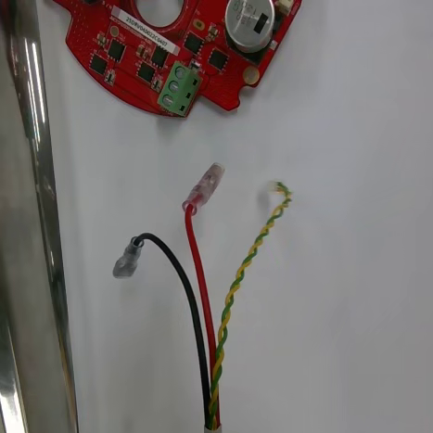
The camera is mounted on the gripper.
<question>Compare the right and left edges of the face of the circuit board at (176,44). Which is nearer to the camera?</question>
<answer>The right edge.</answer>
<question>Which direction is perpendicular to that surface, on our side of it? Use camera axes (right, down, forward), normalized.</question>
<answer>[-0.13, 0.22, -0.97]</answer>
